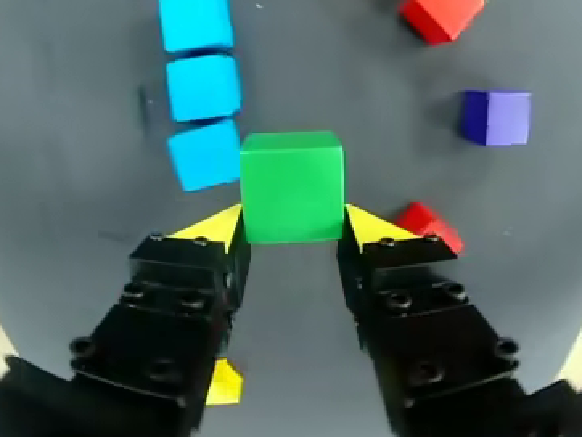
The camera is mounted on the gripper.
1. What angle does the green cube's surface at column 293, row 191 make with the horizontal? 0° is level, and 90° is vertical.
5°.
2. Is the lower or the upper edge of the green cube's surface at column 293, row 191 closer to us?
The upper edge.
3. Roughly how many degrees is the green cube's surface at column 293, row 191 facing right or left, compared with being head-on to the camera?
2° right.
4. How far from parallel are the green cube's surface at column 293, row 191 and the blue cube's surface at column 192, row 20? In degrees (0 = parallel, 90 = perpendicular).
5°.
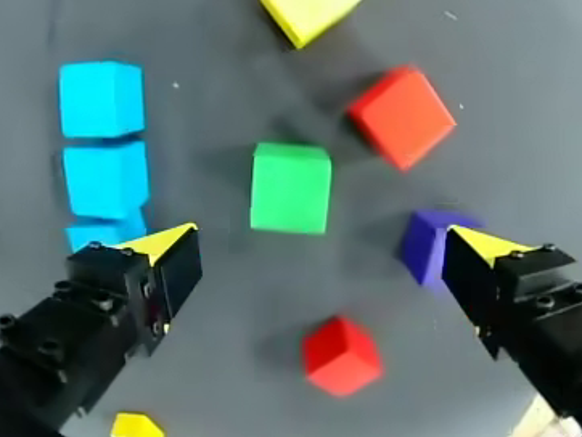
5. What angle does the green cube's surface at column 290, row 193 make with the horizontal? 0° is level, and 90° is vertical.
2°.
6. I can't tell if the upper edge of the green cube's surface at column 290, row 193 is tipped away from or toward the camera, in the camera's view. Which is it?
Toward the camera.
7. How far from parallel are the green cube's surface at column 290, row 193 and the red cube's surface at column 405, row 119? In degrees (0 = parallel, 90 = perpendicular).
2°.
